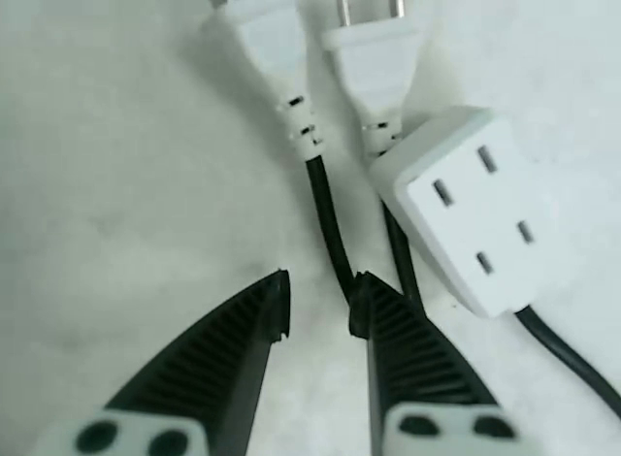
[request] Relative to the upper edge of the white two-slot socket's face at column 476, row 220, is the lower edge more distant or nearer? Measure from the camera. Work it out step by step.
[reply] Normal (right, down, forward): (0.17, 0.27, -0.95)
Result: more distant
